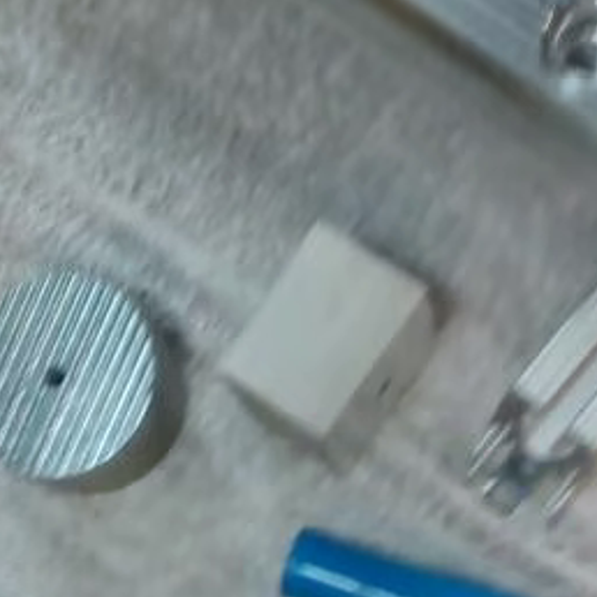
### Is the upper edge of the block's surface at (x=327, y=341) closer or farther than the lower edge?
Farther.

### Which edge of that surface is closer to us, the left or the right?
The right edge.

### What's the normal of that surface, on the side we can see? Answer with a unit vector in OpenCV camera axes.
x=-0.16, y=-0.30, z=-0.94

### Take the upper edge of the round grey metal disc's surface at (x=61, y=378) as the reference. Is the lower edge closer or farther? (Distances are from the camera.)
Closer.

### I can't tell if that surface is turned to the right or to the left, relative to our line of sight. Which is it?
To the left.

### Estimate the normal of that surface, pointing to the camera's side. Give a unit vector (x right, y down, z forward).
x=-0.16, y=-0.28, z=-0.95

